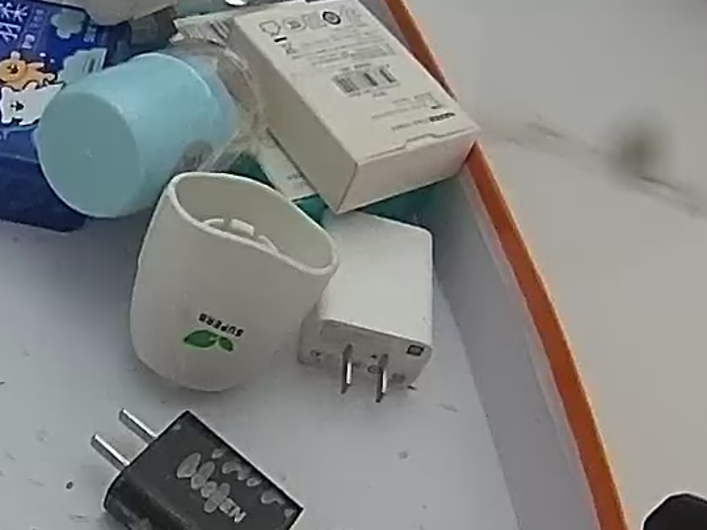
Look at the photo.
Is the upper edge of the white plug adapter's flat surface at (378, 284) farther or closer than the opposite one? Farther
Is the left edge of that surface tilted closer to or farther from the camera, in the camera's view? Closer
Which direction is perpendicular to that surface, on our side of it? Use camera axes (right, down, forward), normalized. x=0.34, y=-0.61, z=-0.71
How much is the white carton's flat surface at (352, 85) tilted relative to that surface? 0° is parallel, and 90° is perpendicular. 1°
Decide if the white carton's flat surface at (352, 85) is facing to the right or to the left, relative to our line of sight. Right
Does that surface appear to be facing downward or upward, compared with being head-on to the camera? Up
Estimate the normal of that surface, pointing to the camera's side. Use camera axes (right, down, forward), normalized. x=0.33, y=-0.61, z=-0.72
